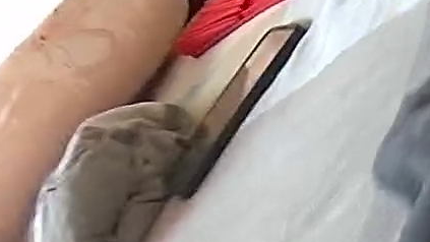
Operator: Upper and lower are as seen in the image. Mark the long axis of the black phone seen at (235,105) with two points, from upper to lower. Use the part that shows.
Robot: (296,14) and (175,197)
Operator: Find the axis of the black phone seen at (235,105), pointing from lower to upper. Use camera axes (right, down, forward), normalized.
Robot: [0.53, -0.84, 0.13]
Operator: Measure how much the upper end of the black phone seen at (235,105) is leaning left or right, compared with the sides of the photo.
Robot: 34 degrees right
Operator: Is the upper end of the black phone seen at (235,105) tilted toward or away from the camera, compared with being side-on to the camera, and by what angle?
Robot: 9 degrees away
